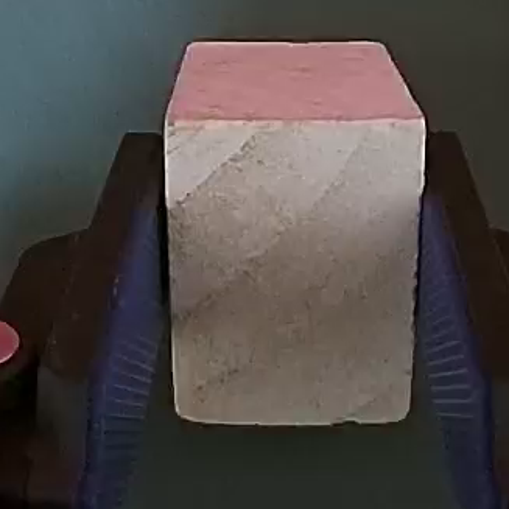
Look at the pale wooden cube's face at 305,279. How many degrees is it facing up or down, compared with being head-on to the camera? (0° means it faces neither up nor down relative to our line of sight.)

down by 29 degrees

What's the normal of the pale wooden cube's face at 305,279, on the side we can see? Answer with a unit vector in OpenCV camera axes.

[-0.02, 0.47, -0.88]

